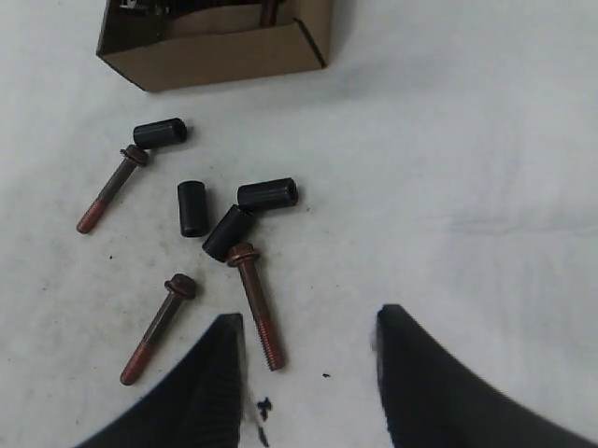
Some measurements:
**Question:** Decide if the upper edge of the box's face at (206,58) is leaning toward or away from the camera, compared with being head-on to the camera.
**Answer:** Toward.

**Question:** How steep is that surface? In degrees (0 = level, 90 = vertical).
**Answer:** 87 degrees.

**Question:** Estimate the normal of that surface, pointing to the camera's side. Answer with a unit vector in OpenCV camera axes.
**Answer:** [-0.01, 0.95, -0.30]

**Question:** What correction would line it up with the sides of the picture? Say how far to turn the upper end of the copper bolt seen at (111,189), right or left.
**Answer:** Turn it left by 35 degrees.

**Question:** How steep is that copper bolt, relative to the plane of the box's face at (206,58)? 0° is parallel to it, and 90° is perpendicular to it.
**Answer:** 50 degrees.

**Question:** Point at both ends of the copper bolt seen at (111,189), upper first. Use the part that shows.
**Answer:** (140,148) and (81,232)

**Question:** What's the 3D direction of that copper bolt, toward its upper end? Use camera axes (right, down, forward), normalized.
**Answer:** [0.58, -0.82, -0.06]

